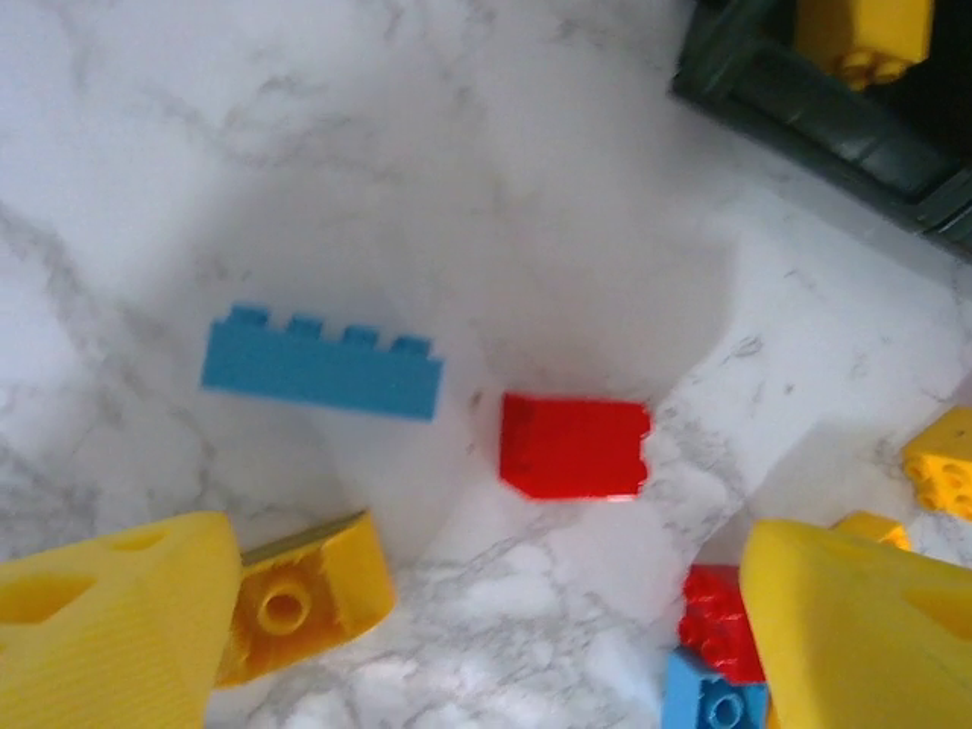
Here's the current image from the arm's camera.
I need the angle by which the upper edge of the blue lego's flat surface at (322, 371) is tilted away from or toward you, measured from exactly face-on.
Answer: toward by 4°
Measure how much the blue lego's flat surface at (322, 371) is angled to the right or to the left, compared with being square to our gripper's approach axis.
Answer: right by 19°
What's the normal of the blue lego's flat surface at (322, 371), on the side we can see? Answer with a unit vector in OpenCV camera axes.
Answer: x=0.28, y=0.06, z=-0.96
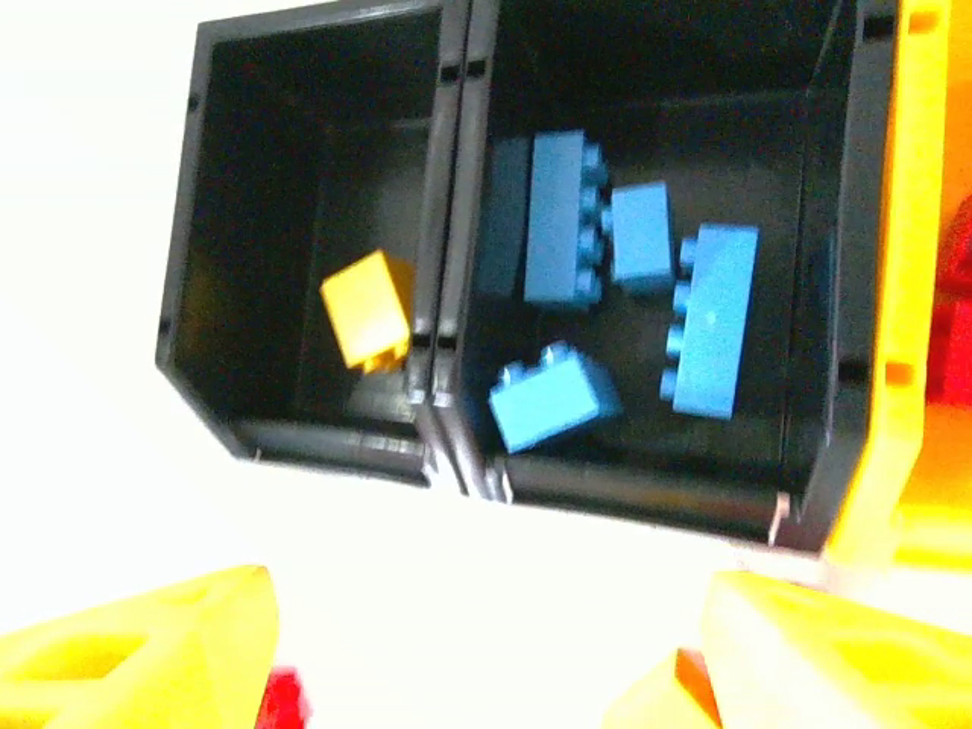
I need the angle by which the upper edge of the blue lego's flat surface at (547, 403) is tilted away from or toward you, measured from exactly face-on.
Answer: away by 1°
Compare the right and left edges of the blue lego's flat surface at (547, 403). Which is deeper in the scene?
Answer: left
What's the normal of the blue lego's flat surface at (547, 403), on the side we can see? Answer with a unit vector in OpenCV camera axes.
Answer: x=-0.33, y=-0.07, z=-0.94
